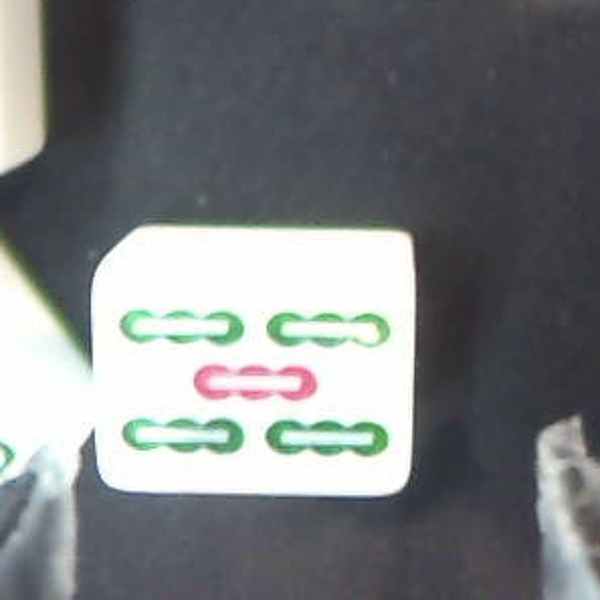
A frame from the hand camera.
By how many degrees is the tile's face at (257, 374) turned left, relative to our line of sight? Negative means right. 10
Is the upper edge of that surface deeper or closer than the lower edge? Closer
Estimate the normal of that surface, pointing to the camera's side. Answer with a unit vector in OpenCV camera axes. (-0.12, 0.31, -0.94)
